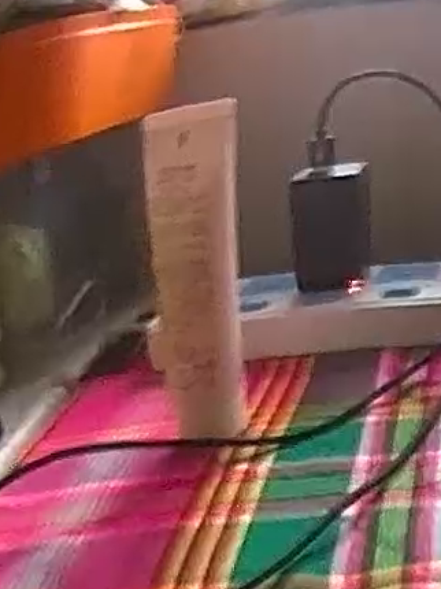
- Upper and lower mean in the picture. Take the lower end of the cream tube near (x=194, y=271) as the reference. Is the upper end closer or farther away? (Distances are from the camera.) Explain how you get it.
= Ends: upper (x=193, y=104); lower (x=210, y=440)
Axis, lower to upper (right, down, forward): [-0.12, -0.97, -0.19]
Result: Closer.
